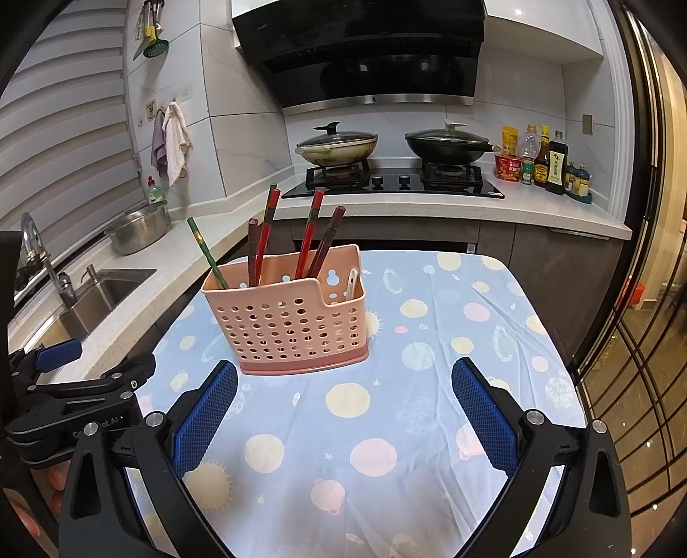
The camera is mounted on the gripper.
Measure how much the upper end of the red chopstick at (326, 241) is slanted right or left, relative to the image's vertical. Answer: right by 23 degrees
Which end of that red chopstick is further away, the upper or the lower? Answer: lower
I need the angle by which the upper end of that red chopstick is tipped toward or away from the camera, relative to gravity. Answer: toward by 5 degrees
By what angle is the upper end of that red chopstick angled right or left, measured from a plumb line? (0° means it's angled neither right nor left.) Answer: right by 28 degrees
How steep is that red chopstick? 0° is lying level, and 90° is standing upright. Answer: 62 degrees
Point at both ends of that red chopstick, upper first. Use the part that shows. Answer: (342, 206) and (311, 278)
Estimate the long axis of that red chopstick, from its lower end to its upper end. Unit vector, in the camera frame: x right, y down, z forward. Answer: x=0.38, y=-0.76, z=-0.52
